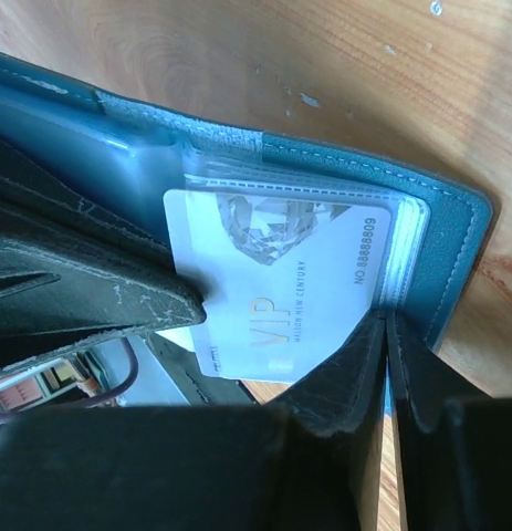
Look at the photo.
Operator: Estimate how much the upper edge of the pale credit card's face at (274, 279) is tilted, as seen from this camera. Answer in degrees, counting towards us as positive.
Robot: 39
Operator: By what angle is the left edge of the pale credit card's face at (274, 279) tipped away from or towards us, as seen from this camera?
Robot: Away by 11 degrees.
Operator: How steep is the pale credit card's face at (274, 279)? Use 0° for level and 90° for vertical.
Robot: 46 degrees.
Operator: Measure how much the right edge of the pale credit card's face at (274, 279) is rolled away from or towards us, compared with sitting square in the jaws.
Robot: Away by 3 degrees.
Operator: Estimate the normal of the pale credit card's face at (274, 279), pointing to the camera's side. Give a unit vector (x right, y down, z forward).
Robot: [-0.18, 0.60, -0.78]
